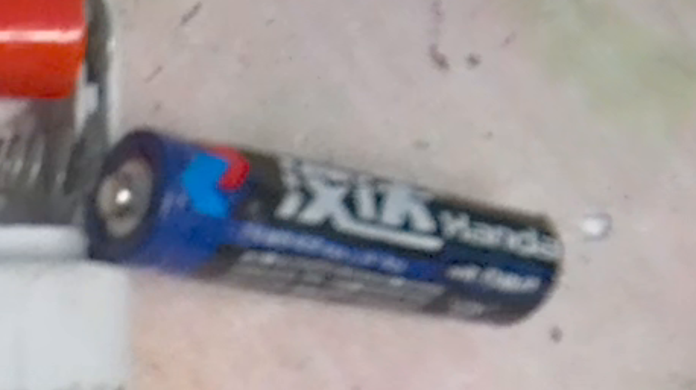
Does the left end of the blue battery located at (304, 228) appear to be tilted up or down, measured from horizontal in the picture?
Up.

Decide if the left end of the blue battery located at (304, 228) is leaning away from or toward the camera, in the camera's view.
Toward.

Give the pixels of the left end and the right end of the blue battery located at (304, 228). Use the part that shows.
(88, 184) and (558, 280)

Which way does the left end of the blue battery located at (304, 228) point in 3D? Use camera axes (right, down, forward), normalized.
x=-0.82, y=-0.22, z=-0.53

